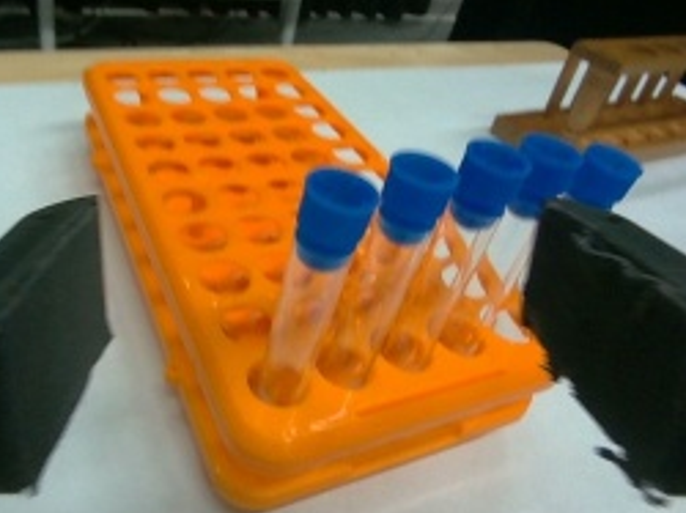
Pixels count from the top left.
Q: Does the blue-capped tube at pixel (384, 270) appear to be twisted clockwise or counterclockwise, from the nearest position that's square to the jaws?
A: clockwise
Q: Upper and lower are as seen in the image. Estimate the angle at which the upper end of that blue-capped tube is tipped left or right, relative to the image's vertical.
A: right by 22°
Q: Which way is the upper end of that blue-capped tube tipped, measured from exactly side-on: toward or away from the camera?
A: toward
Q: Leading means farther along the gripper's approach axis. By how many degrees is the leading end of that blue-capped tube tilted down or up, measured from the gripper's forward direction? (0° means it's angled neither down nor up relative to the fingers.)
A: down by 67°
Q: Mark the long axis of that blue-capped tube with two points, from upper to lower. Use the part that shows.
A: (429, 155) and (339, 384)
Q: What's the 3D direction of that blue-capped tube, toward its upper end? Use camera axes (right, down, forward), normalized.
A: x=0.23, y=-0.71, z=-0.66
